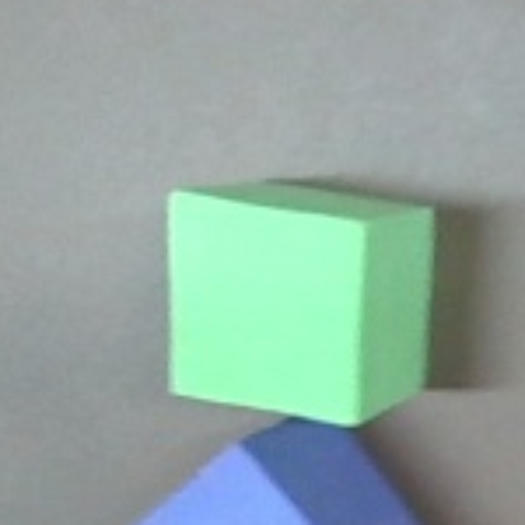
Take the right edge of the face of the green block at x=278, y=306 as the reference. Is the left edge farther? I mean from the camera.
yes

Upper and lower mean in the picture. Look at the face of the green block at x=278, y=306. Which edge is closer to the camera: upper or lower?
upper

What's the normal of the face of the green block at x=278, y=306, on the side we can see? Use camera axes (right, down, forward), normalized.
[-0.47, 0.11, -0.88]

